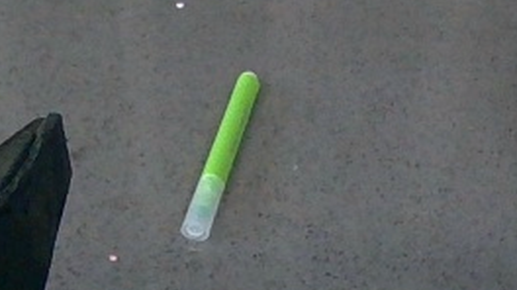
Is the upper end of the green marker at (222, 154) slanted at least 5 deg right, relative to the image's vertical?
Yes.
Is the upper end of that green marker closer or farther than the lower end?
Farther.
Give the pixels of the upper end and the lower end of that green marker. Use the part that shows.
(252, 73) and (190, 240)
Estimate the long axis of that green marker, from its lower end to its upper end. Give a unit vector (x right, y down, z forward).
x=0.22, y=-0.69, z=0.68
